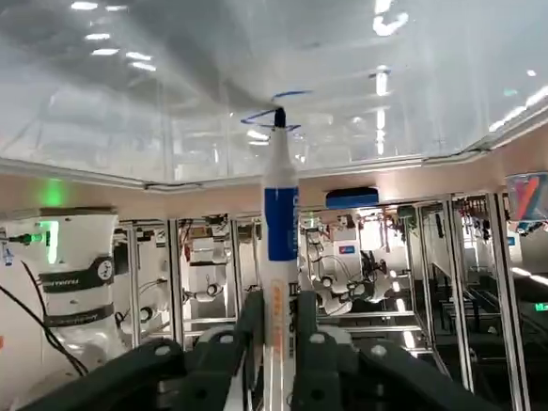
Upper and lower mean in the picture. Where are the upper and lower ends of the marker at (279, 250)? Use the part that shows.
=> (279, 108) and (279, 410)
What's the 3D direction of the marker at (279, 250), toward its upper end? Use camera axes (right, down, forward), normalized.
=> [0.00, -0.99, -0.11]
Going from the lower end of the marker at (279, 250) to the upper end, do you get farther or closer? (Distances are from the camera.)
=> Closer.
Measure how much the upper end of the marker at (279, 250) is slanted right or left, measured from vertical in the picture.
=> 0°.
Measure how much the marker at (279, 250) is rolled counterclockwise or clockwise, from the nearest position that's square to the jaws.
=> 1° clockwise.
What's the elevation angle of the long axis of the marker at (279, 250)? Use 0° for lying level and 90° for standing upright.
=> 81°.
